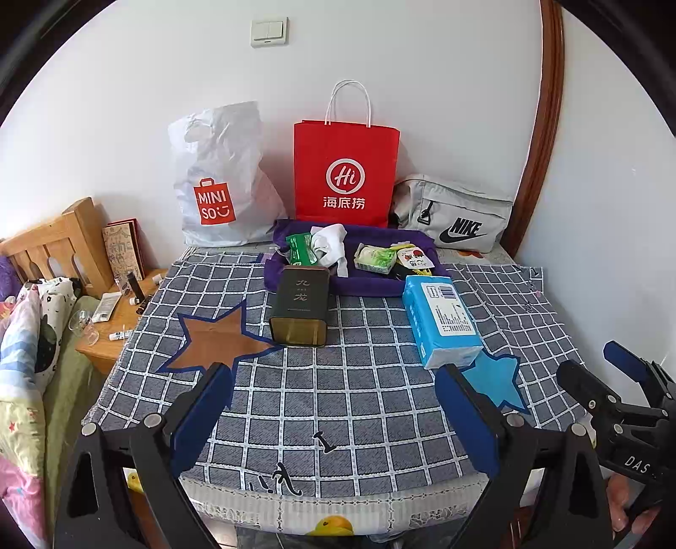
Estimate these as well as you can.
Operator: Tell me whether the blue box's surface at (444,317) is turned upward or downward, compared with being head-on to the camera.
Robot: up
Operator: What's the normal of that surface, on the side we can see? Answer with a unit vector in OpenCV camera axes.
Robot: (0.07, -0.77, -0.63)
